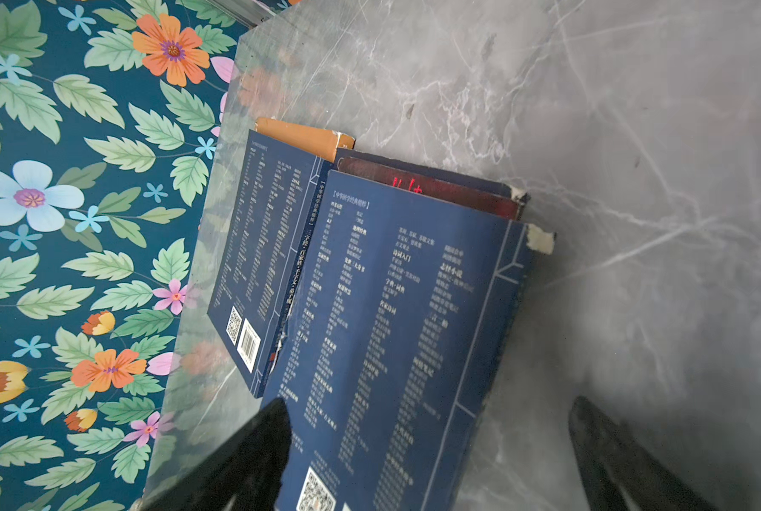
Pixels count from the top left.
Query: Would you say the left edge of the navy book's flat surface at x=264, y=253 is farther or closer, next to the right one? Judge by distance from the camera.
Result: farther
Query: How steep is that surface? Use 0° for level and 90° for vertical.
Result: 4 degrees
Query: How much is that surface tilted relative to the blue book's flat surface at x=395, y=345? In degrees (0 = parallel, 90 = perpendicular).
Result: 2 degrees
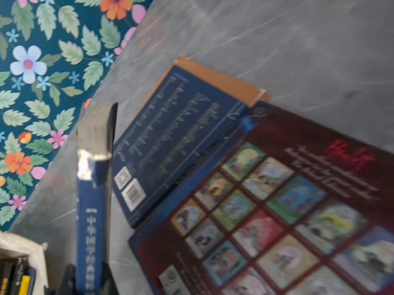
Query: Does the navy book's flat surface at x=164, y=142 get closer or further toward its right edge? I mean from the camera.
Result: closer
